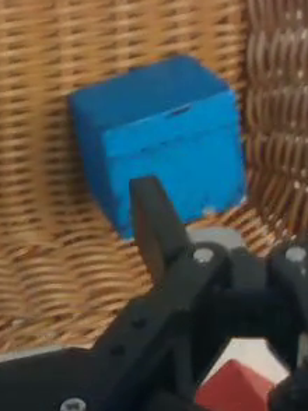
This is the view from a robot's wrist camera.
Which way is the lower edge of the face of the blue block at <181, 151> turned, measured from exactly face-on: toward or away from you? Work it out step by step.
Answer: Normal (right, down, forward): [0.30, 0.38, -0.88]
Result: Away from me
